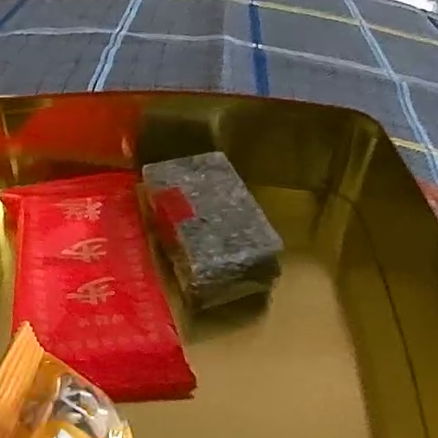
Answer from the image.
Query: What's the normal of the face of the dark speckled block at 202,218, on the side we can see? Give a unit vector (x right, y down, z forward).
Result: [0.09, -0.71, -0.70]
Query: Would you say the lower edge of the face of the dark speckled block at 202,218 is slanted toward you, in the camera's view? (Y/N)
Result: Y
